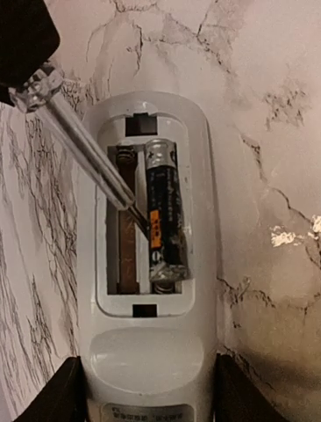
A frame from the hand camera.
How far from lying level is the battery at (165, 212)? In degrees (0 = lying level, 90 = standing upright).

9 deg

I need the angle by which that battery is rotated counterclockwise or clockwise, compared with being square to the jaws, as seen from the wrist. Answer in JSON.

{"direction": "counterclockwise", "degrees": 3}

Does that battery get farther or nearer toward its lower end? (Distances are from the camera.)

Nearer

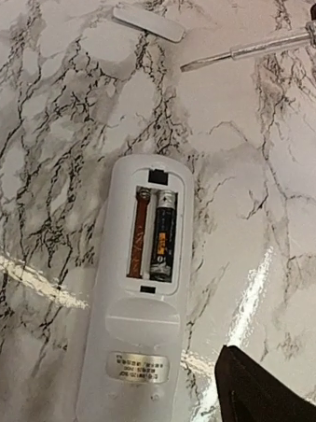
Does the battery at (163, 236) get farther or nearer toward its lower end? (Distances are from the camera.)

Nearer

